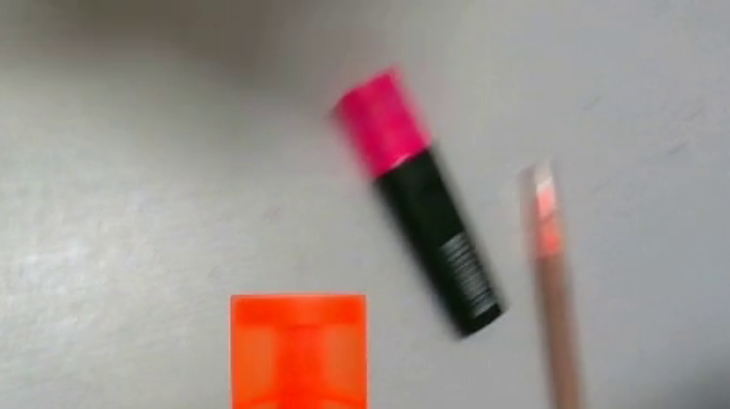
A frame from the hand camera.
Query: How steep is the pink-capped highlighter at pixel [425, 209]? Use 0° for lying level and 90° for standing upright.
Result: 2°
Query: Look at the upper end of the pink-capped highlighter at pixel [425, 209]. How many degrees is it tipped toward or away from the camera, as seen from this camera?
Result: Toward by 3°
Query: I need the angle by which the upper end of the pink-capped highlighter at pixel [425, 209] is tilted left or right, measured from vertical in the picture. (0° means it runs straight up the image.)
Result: Left by 27°
